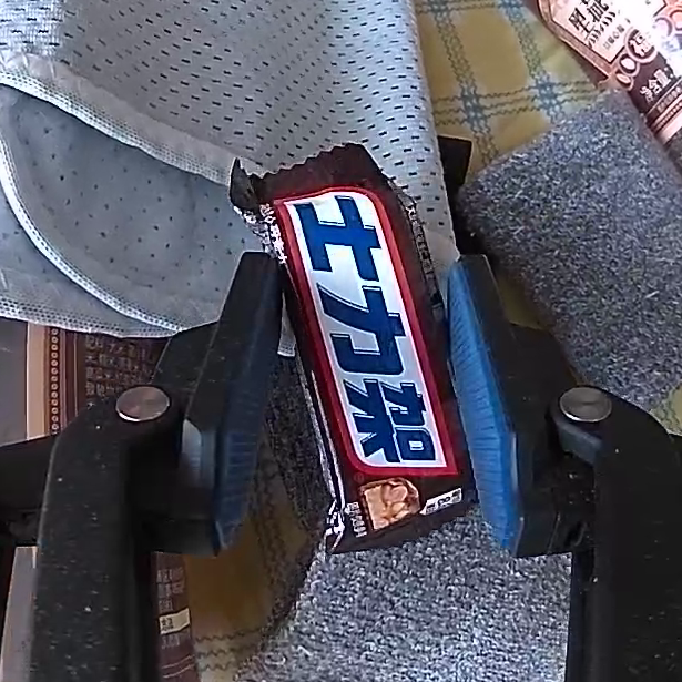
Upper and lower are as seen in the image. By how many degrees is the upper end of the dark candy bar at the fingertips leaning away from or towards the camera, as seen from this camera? 0 degrees
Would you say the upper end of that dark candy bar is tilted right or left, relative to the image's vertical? left
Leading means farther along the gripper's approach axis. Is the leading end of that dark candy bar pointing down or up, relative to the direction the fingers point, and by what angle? up by 54 degrees
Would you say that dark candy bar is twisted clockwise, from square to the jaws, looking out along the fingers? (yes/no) no
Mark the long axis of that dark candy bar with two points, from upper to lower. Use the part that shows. (320, 148) and (420, 536)
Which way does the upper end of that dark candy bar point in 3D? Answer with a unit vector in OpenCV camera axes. x=-0.23, y=-0.97, z=0.01
